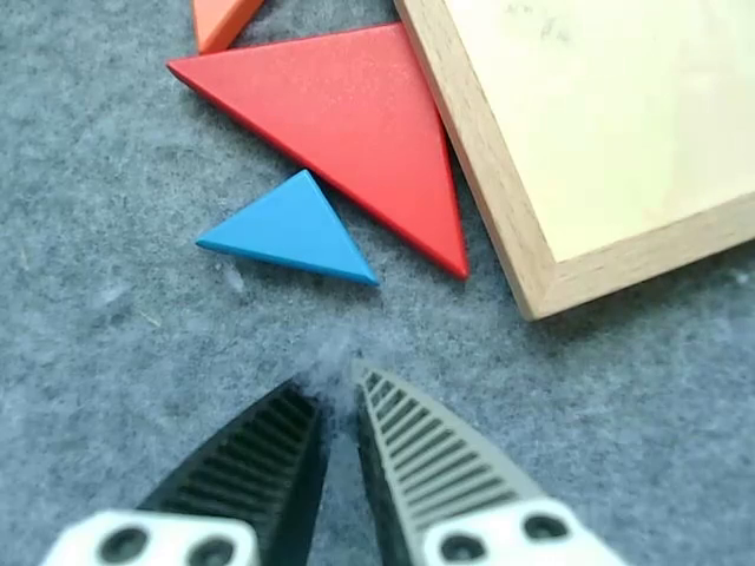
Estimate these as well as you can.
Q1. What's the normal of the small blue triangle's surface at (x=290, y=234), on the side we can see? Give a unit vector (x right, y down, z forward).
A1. (-0.09, -0.12, -0.99)

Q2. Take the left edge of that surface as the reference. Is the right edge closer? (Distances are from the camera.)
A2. Yep

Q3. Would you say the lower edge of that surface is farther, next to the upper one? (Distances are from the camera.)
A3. Nope

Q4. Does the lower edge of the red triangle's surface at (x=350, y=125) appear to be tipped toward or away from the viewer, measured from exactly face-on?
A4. Toward the viewer

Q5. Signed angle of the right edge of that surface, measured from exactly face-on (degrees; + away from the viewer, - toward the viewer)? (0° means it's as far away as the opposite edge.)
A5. -8

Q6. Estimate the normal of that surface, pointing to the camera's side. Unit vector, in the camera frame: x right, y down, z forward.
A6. (-0.08, -0.12, -0.99)

